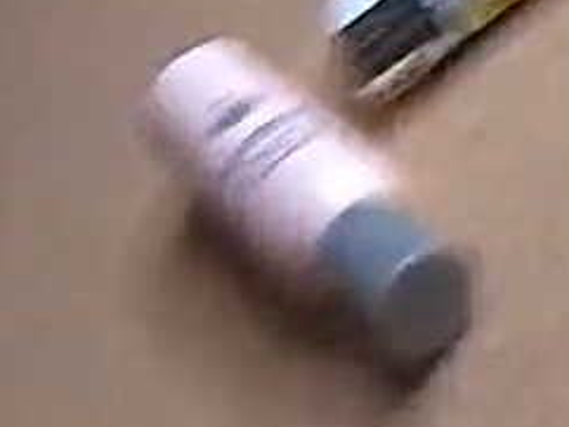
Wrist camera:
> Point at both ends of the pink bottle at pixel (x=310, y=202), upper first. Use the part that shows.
(x=172, y=57) and (x=453, y=343)
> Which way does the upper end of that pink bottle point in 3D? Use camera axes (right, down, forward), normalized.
(-0.50, -0.49, 0.72)
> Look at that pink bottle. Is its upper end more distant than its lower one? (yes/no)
yes
